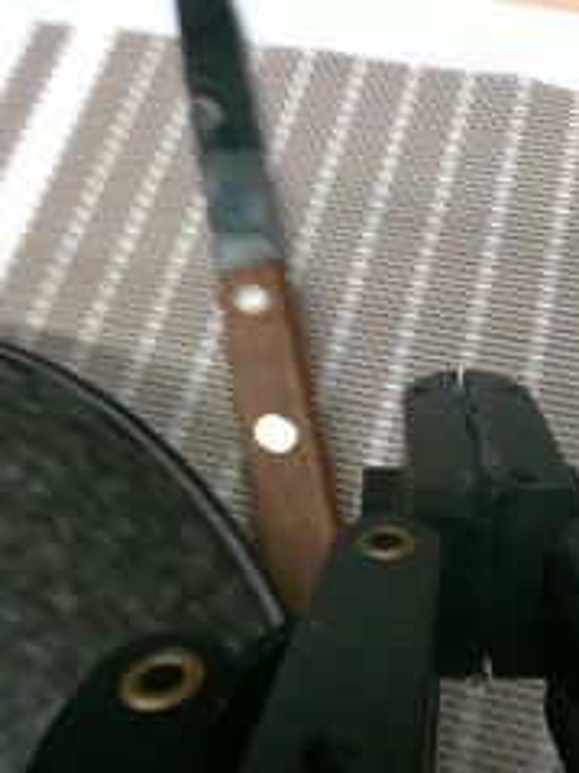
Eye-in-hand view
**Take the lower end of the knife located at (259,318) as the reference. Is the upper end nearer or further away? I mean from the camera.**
Further away.

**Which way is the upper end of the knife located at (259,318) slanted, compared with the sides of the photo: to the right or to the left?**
Left.

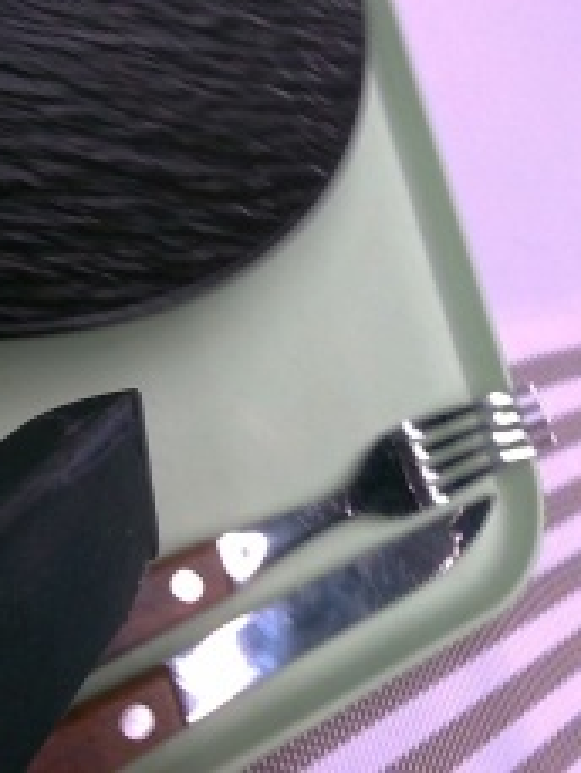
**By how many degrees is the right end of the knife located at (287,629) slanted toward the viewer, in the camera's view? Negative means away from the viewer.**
-33

